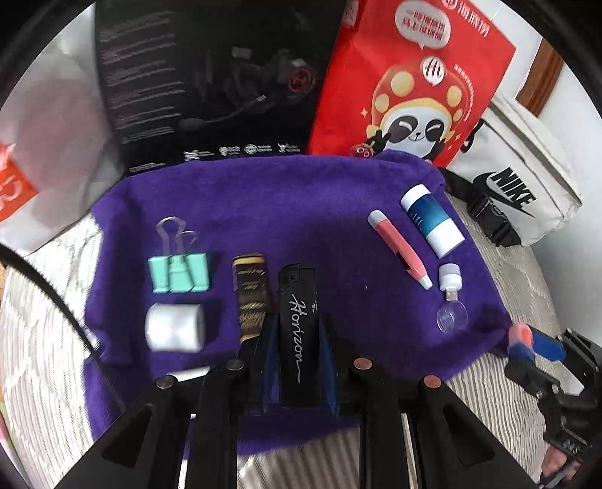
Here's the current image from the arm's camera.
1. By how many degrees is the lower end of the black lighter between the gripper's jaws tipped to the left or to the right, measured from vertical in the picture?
2° to the right
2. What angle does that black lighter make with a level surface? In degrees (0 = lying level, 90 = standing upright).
4°
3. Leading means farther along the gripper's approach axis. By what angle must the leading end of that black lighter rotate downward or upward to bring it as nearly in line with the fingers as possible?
Turn it 51° downward
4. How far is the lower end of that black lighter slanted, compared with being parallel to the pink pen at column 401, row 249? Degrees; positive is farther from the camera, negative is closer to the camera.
-3
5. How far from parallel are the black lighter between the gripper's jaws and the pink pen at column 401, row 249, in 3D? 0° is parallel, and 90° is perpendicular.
30°
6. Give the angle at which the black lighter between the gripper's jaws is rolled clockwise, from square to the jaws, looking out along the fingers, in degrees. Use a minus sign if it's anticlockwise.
-2
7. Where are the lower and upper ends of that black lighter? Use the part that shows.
column 300, row 407 and column 296, row 264
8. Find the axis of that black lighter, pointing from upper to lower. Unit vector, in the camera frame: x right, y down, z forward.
[0.03, 0.88, -0.47]
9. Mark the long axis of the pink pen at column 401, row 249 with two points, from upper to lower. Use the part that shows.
column 371, row 212 and column 429, row 289
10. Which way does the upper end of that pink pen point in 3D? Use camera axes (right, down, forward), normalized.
[-0.52, -0.77, 0.36]
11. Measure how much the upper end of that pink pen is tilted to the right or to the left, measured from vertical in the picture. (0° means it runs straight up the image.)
37° to the left
